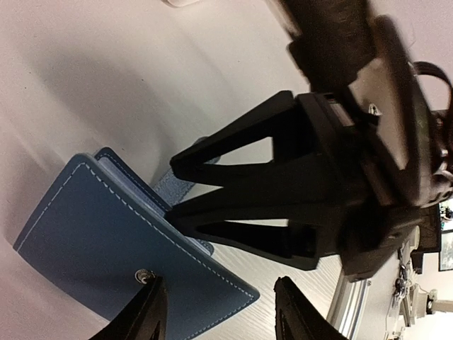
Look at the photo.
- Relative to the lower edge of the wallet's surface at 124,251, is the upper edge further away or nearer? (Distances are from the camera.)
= nearer
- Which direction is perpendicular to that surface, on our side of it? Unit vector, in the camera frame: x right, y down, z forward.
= [0.12, 0.33, -0.94]
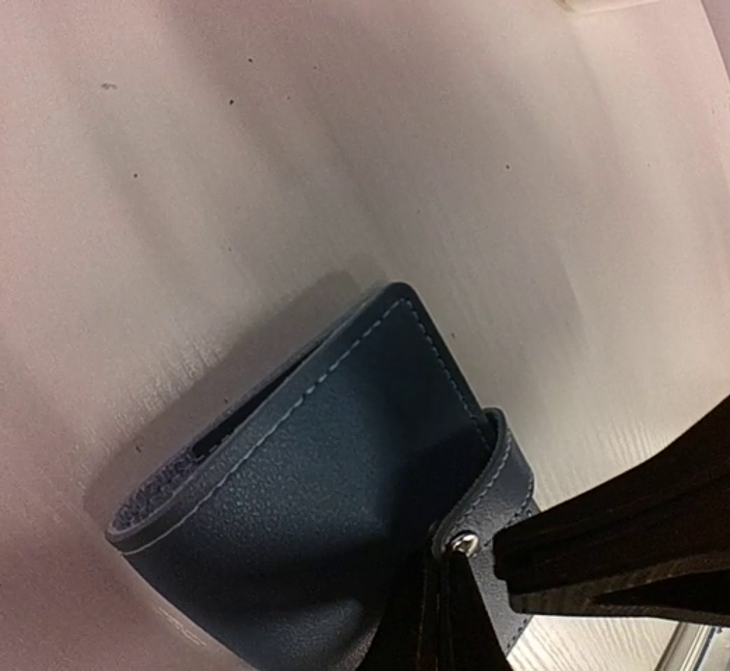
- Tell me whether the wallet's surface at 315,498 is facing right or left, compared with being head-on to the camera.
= right
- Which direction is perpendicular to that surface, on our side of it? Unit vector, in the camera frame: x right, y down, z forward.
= [0.52, 0.00, -0.85]
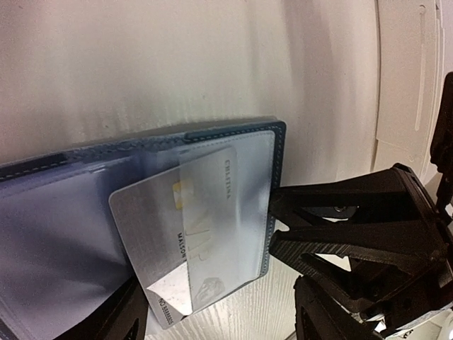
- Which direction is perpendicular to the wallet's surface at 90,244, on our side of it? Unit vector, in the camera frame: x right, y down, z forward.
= [0.52, 0.31, -0.79]
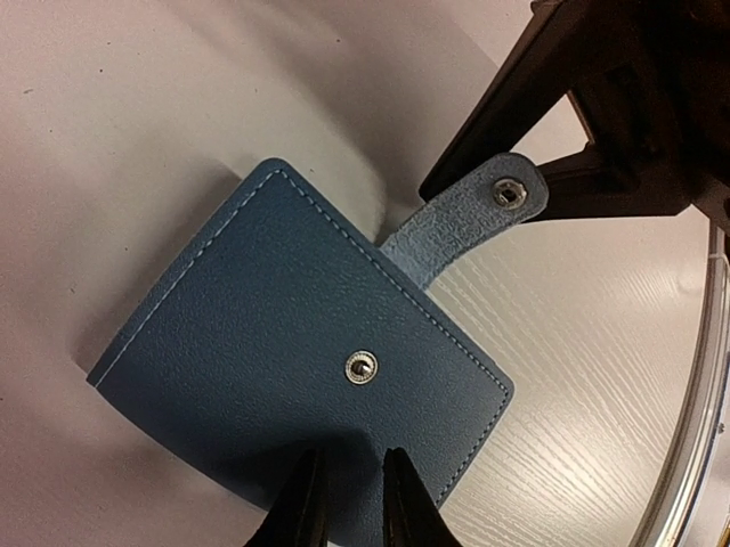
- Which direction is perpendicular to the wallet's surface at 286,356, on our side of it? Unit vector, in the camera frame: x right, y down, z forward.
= [0.39, -0.04, -0.92]
